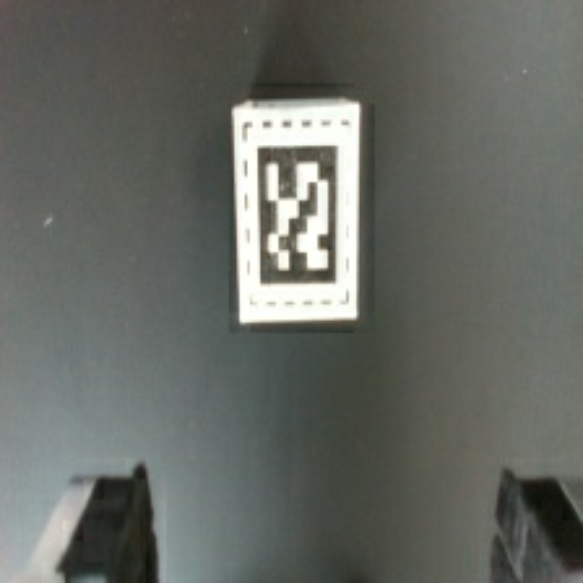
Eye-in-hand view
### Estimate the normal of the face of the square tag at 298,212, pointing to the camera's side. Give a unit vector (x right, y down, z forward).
[-0.02, 0.27, -0.96]

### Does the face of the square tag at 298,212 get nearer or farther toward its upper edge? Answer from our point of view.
Nearer.

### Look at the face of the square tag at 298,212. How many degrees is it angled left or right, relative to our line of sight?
0 degrees.

